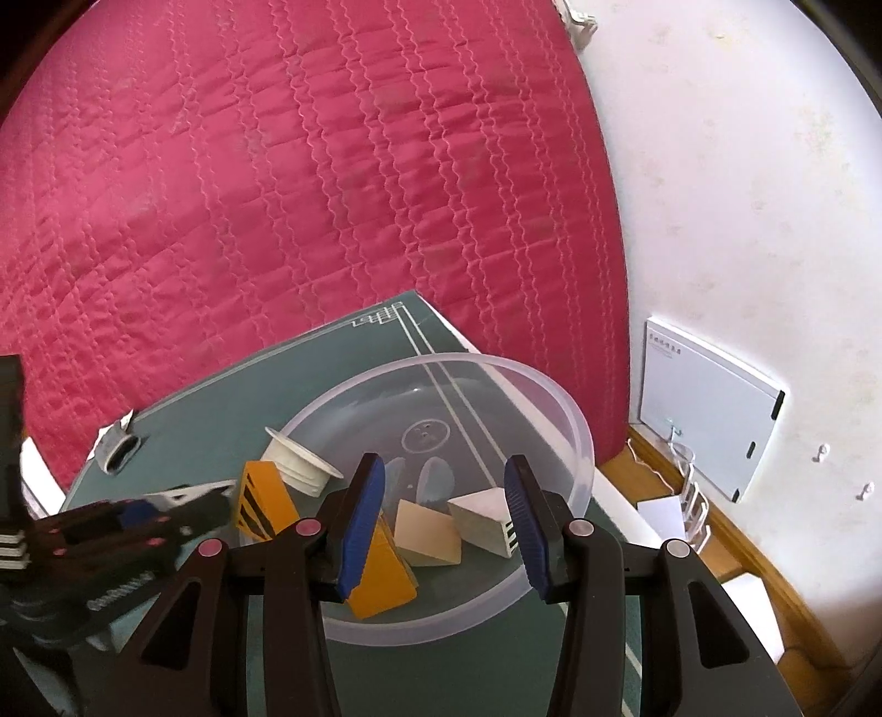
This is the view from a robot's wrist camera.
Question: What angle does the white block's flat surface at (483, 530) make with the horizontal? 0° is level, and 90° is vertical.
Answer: 79 degrees.

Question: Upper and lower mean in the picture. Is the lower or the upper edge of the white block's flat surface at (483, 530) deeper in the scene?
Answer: Lower.

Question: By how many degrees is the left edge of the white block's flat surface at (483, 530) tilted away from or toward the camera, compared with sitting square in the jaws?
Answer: Away by 35 degrees.

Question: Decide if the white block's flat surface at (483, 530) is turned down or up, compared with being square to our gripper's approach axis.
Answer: Down.

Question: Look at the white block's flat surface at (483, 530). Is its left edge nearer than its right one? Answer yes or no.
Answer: No.

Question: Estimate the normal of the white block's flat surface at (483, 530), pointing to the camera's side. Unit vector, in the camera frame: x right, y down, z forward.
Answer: [-0.57, 0.37, -0.73]

